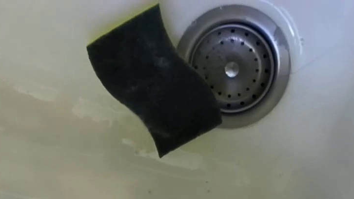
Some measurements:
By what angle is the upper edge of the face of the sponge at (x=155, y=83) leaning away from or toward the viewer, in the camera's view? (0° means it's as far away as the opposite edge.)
Toward the viewer by 7 degrees.
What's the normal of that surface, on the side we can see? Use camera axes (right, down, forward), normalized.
(0.08, 0.17, -0.98)
